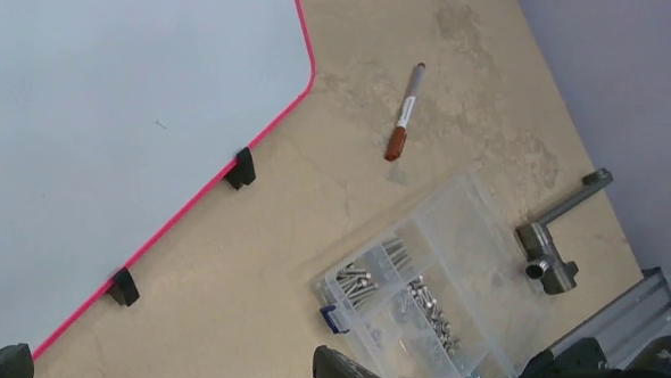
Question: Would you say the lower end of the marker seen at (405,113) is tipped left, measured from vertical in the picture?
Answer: yes

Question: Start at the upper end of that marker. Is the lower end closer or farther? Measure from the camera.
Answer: closer

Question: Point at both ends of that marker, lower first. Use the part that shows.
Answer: (391,161) and (420,62)

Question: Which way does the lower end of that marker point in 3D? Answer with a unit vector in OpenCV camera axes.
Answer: x=-0.24, y=0.74, z=-0.62

